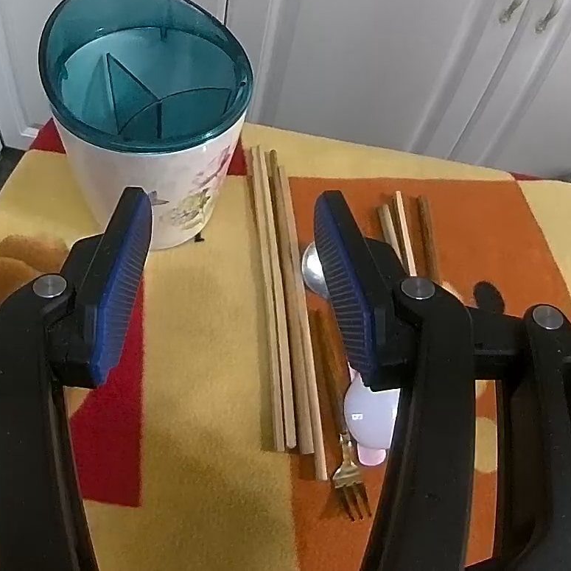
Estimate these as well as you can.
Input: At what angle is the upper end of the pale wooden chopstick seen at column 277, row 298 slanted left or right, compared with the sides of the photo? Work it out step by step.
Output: Ends: upper column 259, row 146; lower column 293, row 448
Result: left by 6 deg
